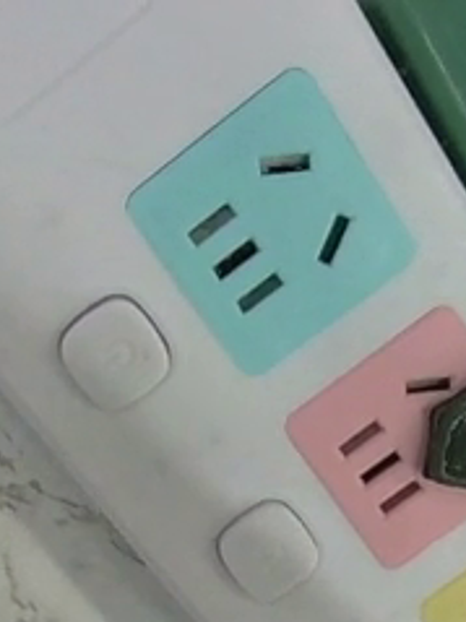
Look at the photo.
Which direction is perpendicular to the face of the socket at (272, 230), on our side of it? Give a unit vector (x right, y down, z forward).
(0.09, 0.07, -0.99)
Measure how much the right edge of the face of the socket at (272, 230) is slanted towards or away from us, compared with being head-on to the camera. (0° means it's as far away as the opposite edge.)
away by 7 degrees
